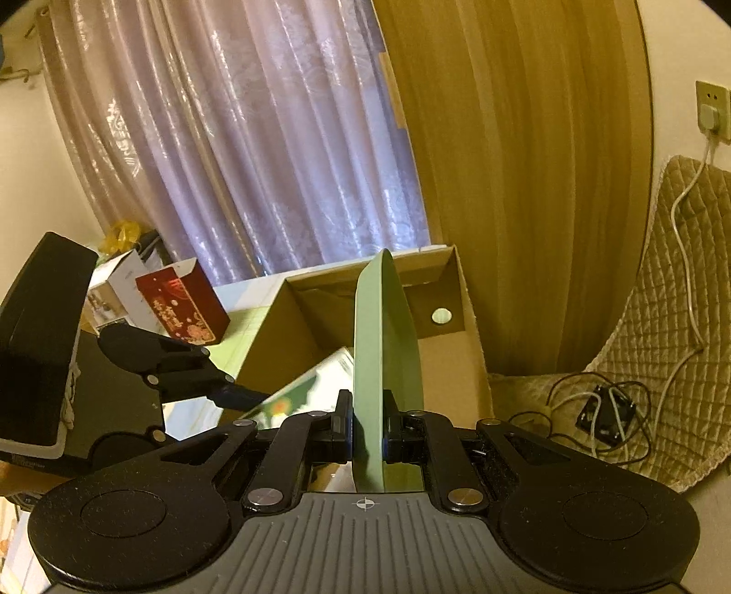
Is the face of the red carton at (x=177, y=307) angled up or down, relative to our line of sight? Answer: down
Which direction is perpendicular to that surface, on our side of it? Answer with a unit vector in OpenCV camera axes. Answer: [-0.04, 0.58, -0.82]
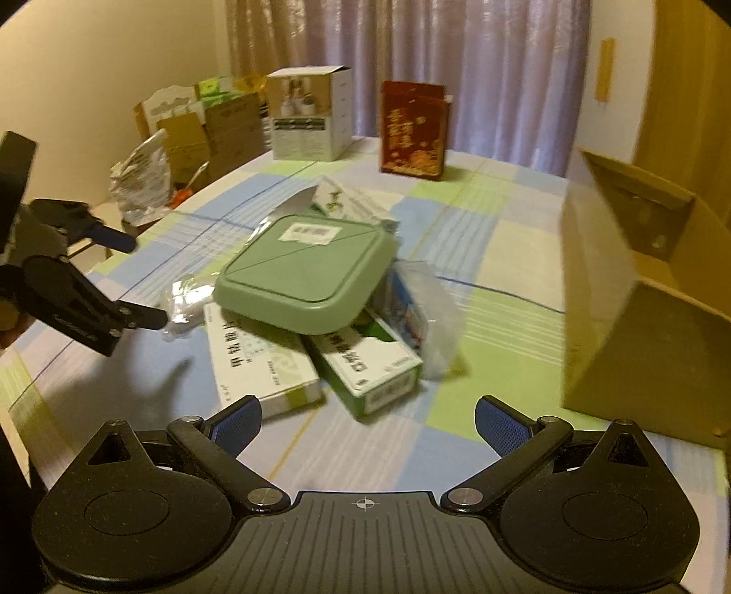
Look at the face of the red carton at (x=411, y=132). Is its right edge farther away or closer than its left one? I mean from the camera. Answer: closer
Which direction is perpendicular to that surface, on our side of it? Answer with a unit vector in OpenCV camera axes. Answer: [-0.37, 0.61, -0.70]
